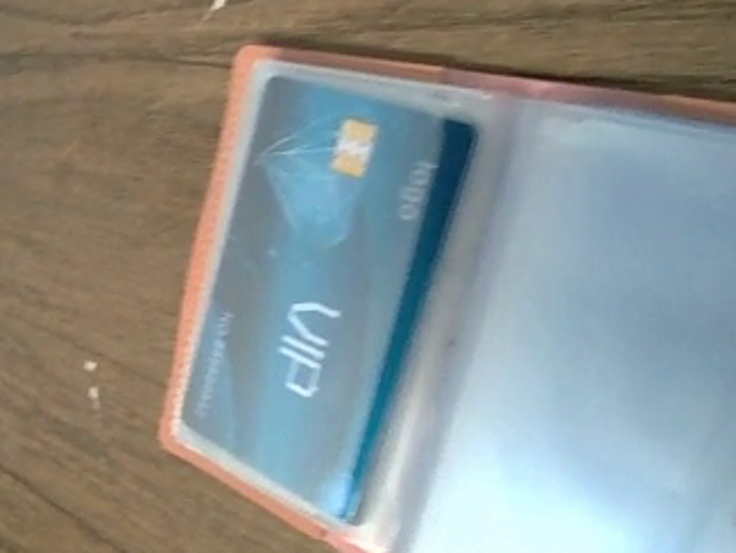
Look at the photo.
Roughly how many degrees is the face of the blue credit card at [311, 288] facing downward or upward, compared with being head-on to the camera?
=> upward by 1°
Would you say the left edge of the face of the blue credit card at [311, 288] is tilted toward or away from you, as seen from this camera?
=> away from me
